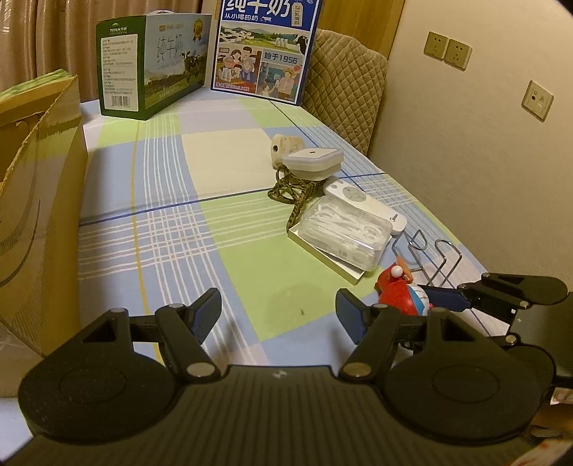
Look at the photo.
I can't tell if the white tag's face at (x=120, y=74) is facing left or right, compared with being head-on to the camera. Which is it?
Left
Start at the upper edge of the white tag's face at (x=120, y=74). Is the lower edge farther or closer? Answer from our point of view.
Farther
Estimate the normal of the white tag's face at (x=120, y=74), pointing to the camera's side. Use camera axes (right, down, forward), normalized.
(-0.17, 0.67, -0.72)
